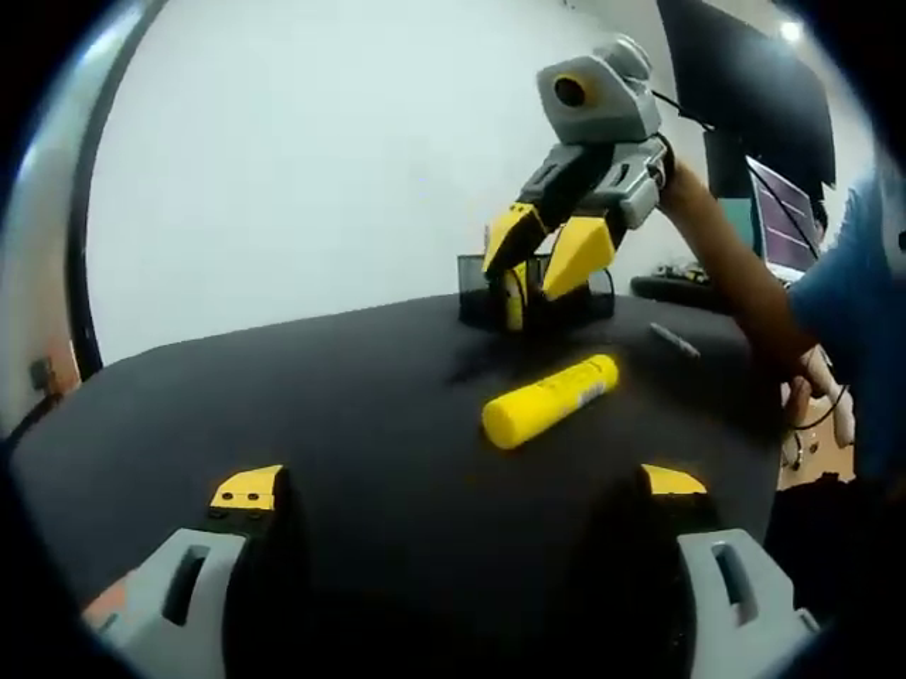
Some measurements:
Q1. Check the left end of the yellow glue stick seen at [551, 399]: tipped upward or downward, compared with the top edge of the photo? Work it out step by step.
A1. Ends: left [486, 433]; right [614, 361]
Result: downward

